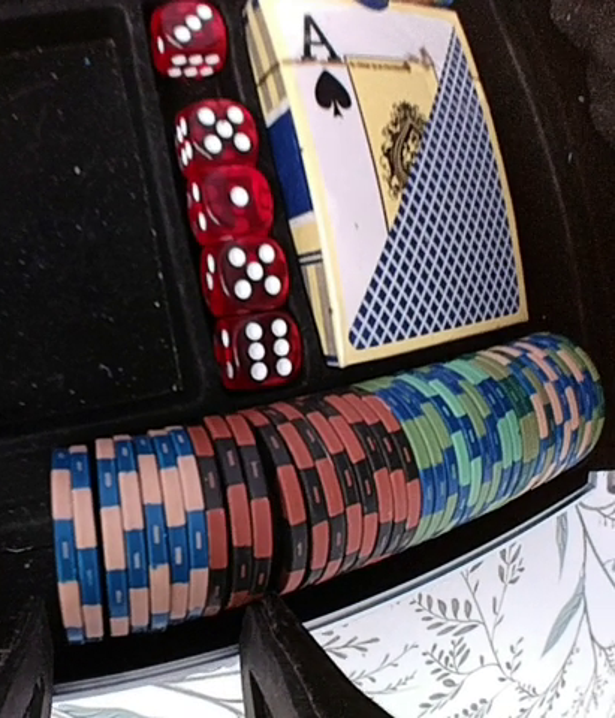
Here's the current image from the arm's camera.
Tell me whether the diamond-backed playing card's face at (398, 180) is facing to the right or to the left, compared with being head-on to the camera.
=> Right
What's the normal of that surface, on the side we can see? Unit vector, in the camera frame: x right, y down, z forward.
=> x=0.43, y=0.06, z=-0.90
